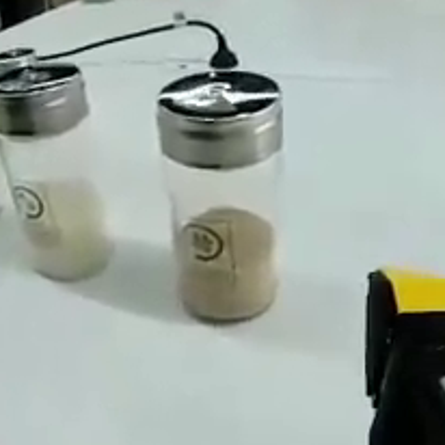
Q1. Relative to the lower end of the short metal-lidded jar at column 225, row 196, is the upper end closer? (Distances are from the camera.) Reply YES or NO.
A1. YES

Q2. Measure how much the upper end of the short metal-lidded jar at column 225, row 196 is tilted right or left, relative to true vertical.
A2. 0 degrees

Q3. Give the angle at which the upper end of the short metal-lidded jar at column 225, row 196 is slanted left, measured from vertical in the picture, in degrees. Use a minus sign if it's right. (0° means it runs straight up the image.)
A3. 2

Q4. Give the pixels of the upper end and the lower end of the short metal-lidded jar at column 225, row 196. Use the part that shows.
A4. column 219, row 72 and column 229, row 320

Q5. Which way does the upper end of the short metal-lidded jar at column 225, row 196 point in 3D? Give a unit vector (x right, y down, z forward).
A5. (-0.04, -0.81, -0.59)

